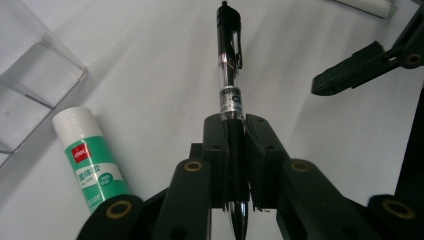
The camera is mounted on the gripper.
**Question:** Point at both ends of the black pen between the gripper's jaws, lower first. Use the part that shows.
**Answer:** [241, 239] and [225, 1]

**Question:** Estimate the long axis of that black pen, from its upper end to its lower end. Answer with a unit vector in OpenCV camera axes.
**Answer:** [0.02, 0.92, -0.40]

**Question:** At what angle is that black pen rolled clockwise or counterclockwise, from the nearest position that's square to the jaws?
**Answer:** 2 degrees CCW

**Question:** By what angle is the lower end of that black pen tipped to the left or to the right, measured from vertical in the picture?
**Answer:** 4 degrees right

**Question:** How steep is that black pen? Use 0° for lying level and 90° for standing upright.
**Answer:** 6 degrees

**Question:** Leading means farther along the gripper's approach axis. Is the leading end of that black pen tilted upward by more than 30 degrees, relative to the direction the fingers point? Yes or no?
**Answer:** yes

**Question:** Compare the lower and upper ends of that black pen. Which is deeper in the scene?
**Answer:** upper

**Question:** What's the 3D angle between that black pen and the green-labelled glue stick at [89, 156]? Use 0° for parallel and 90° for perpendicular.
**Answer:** 31 degrees

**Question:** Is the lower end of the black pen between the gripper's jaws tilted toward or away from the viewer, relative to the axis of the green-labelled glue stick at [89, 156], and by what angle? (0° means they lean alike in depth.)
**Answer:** 13 degrees toward

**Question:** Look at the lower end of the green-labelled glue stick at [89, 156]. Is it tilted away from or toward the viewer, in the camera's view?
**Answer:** toward

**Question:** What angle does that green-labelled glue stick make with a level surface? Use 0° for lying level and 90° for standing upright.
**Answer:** 0 degrees

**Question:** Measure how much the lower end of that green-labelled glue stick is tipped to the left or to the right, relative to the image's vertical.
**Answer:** 24 degrees right

